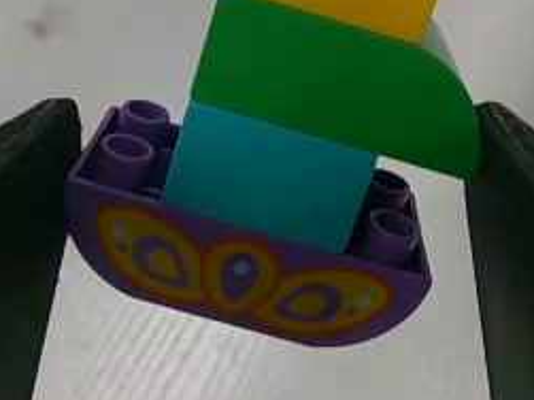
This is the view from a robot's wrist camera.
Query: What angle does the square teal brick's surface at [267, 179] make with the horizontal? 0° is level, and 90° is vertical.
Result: 33°
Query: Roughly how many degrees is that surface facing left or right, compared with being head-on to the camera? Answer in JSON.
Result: {"direction": "left", "degrees": 6}
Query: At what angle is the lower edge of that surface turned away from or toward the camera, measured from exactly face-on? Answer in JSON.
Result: {"direction": "away", "degrees": 30}
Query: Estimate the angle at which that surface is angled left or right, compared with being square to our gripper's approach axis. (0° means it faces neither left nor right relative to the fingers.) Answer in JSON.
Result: {"direction": "left", "degrees": 4}
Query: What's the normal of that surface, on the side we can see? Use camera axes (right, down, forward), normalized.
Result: x=-0.10, y=0.51, z=-0.85
